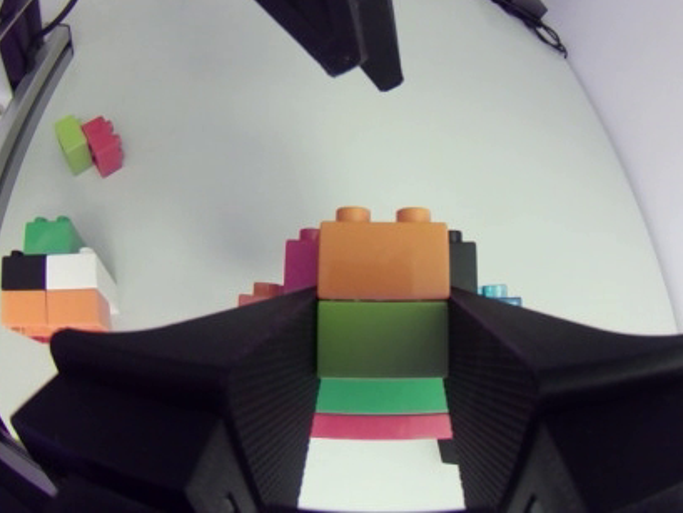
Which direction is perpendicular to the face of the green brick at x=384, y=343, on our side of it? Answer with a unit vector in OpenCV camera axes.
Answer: [-0.11, 0.03, -0.99]
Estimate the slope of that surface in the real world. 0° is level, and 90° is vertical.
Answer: 35°.
